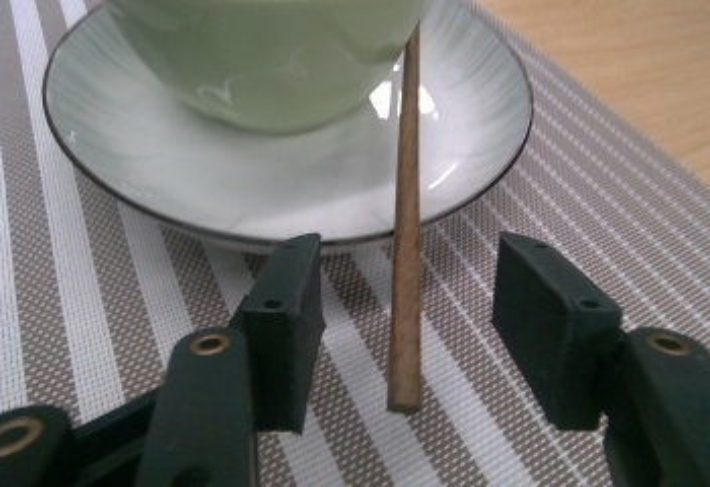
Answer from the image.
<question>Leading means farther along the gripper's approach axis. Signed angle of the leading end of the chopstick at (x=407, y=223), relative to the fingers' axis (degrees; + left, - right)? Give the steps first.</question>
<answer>Ends: upper (x=411, y=25); lower (x=403, y=413)
Axis, lower to upper (right, down, forward): x=0.09, y=-0.79, z=0.61
Fingers: x=0.02, y=-0.30, z=0.95
Result: -5</answer>
